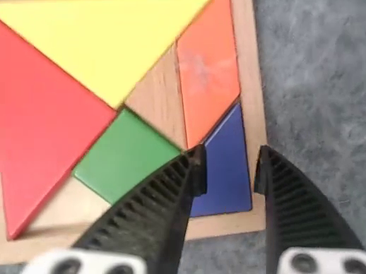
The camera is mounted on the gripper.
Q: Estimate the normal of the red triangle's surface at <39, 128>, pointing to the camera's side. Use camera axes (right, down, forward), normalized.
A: (-0.05, 0.10, -0.99)
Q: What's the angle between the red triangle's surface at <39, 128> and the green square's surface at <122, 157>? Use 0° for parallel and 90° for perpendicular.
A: 1 degree
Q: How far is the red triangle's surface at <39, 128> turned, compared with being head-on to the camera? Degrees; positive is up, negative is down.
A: -4
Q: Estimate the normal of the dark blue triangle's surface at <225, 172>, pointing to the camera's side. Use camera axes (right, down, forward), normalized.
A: (-0.06, 0.08, -1.00)
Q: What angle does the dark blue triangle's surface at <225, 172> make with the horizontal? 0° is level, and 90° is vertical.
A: 1 degree
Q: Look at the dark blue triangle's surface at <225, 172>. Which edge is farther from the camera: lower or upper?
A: lower
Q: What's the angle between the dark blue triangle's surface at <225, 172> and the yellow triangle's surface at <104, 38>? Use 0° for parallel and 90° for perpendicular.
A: 3 degrees
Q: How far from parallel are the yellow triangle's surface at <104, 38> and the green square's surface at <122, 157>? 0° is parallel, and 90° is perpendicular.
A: 1 degree
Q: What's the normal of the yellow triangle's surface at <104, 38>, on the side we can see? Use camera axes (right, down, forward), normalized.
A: (-0.01, 0.08, -1.00)
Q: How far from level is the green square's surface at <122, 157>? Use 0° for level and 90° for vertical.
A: 2 degrees
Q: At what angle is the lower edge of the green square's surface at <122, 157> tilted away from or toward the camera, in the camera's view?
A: away by 9 degrees
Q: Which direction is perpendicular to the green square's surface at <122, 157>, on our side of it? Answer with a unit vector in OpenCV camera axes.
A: (-0.02, 0.09, -1.00)
